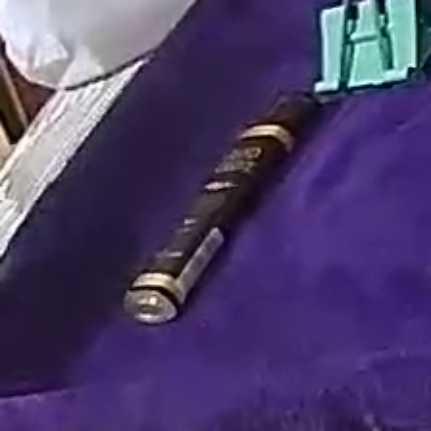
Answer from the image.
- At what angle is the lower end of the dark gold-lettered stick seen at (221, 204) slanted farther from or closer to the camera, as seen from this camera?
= 25° closer
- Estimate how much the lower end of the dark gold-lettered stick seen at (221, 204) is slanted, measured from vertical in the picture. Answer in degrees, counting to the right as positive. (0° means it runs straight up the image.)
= -36
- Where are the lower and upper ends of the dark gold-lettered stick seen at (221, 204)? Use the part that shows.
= (139, 323) and (309, 91)
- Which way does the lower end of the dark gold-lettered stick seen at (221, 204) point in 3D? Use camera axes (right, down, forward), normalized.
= x=-0.56, y=0.73, z=-0.40
